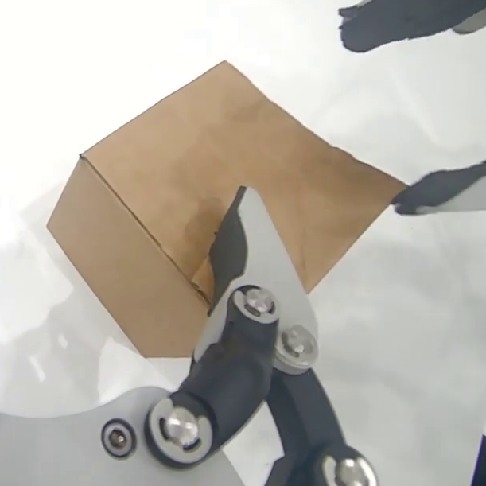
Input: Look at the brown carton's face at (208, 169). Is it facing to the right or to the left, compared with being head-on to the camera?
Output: right
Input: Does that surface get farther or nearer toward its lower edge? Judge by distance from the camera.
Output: nearer
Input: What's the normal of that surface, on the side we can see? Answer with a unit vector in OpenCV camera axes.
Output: x=0.52, y=-0.24, z=-0.82
